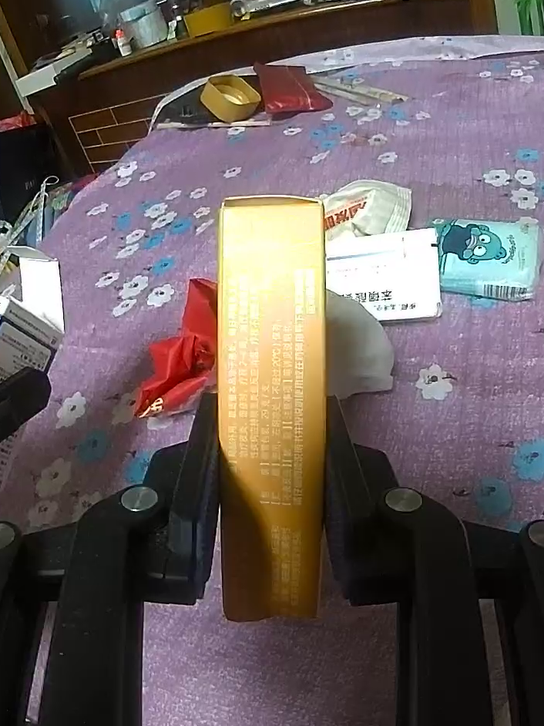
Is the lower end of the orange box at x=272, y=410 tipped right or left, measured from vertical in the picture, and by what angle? right by 1 degree
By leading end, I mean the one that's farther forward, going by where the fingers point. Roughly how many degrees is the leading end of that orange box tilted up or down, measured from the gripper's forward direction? up by 67 degrees
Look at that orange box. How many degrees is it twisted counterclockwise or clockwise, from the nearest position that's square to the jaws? counterclockwise by 1 degree
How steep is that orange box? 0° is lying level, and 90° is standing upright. 41 degrees
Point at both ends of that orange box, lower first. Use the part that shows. x=274, y=621 and x=268, y=196
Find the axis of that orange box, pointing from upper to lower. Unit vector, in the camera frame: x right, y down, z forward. [0.02, 1.00, 0.02]
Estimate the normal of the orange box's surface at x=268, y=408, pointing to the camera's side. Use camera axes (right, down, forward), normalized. [-0.05, 0.02, -1.00]
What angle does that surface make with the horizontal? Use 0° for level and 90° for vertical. 44 degrees
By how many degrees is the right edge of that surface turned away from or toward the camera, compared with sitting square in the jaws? toward the camera by 4 degrees
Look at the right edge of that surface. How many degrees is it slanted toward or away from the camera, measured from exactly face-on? toward the camera by 3 degrees
